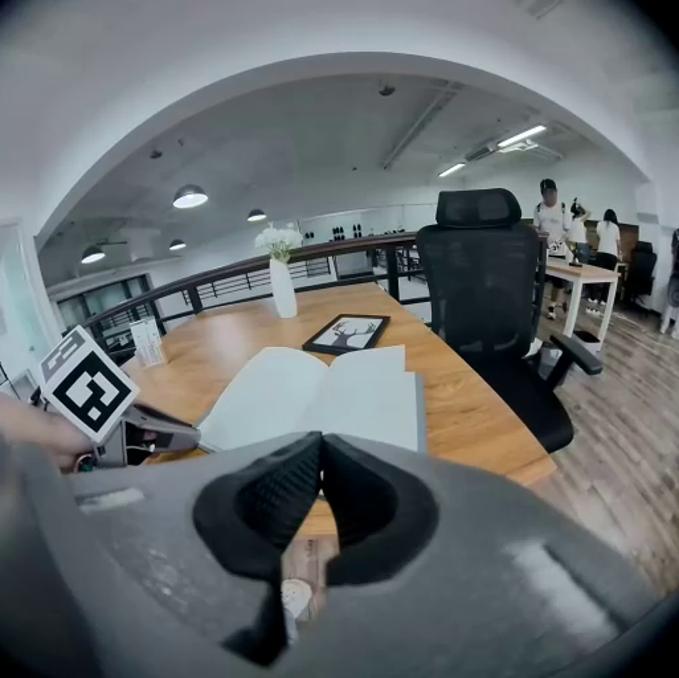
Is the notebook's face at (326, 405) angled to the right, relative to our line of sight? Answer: no
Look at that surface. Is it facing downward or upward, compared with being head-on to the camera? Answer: up
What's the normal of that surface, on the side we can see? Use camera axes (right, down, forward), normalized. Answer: (-0.13, -0.88, -0.45)
